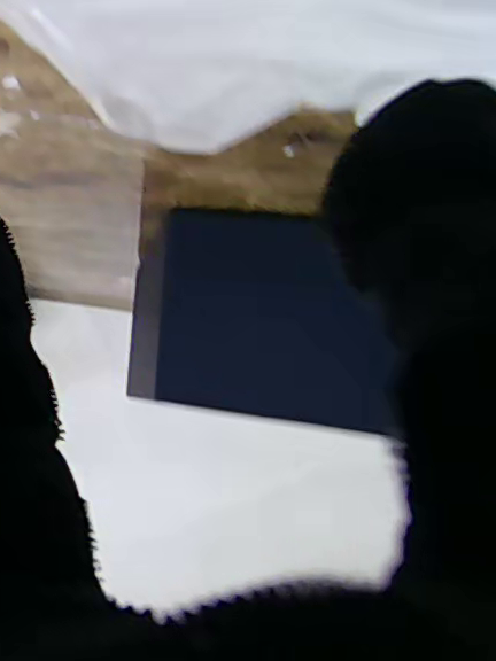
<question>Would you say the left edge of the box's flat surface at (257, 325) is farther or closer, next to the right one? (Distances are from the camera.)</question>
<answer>closer</answer>
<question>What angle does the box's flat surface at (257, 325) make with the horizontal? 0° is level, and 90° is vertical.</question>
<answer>87°</answer>
